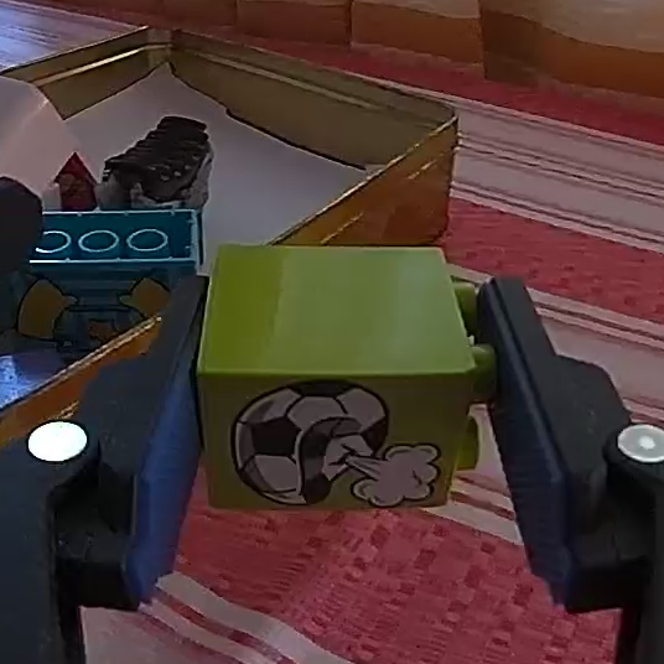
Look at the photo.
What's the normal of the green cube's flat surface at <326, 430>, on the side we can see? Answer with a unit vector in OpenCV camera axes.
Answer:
[0.04, 0.54, -0.84]
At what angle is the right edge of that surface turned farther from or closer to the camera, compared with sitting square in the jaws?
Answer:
farther by 3 degrees
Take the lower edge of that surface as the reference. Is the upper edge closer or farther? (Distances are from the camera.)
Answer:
closer
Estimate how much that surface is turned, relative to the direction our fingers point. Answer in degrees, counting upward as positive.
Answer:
0
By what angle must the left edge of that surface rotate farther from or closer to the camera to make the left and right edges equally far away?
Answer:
turn it farther from the camera by 3 degrees
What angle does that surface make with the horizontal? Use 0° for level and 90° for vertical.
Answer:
82 degrees
